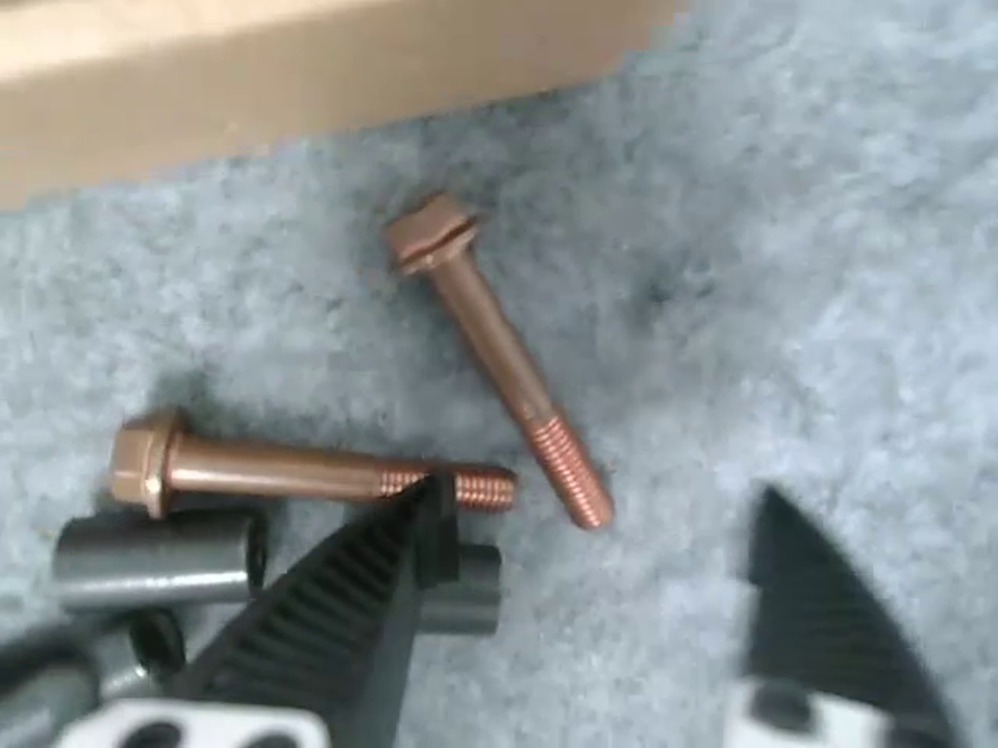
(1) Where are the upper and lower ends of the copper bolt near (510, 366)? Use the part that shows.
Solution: (417, 207) and (602, 525)
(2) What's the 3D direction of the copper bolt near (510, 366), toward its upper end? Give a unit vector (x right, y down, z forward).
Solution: [-0.50, -0.84, -0.20]
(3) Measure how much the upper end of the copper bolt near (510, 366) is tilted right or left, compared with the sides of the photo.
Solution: Left by 30 deg.
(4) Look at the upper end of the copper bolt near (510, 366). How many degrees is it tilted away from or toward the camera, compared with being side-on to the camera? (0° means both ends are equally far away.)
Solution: Toward the camera by 12 deg.
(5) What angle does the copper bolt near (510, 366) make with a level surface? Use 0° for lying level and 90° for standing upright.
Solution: 0 deg.
